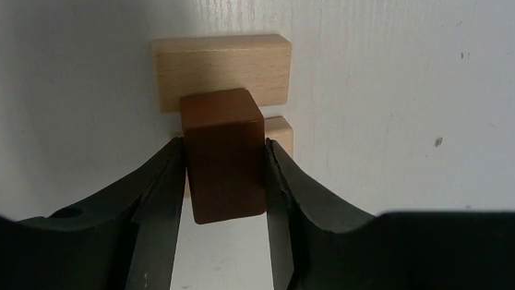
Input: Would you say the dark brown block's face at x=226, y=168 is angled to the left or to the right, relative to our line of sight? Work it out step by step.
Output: Normal (right, down, forward): (0.22, 0.50, -0.83)
Result: to the right
